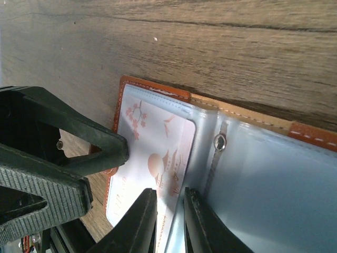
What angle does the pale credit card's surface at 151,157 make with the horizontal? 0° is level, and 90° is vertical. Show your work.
Normal (right, down, forward): (-0.67, 0.08, -0.74)
Up: (-0.69, 0.07, -0.72)
Result: 2 degrees
